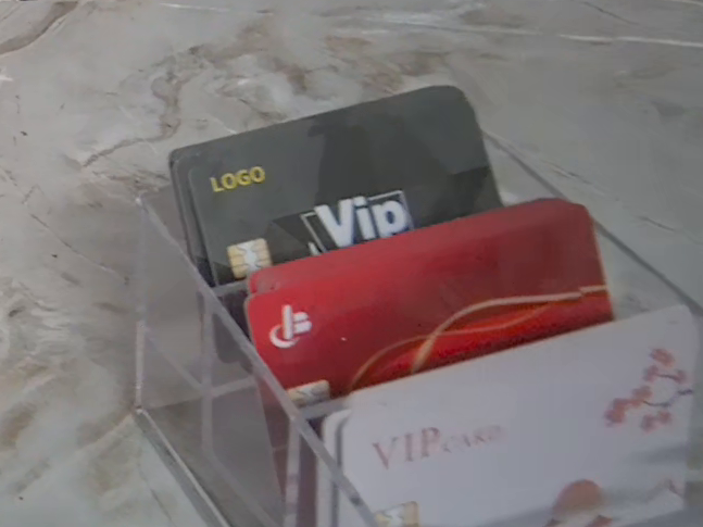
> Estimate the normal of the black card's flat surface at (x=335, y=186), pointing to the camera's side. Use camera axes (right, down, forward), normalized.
x=0.65, y=-0.11, z=-0.75
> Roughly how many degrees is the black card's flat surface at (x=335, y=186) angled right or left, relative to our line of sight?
Right by 41°.
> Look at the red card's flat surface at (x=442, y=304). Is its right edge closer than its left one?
No.
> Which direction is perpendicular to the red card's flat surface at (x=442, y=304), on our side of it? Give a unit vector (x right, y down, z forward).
x=0.65, y=-0.13, z=-0.75
